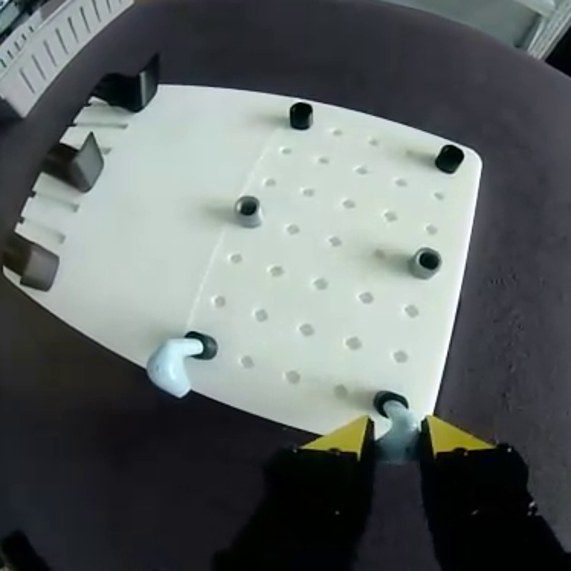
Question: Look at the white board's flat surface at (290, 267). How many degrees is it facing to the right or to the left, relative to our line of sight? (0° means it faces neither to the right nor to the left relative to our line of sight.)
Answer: to the left by 7 deg

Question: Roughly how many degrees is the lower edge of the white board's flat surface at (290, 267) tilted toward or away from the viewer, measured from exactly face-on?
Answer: toward the viewer by 18 deg

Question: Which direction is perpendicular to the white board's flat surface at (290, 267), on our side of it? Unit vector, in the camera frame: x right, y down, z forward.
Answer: (-0.13, -0.25, -0.96)

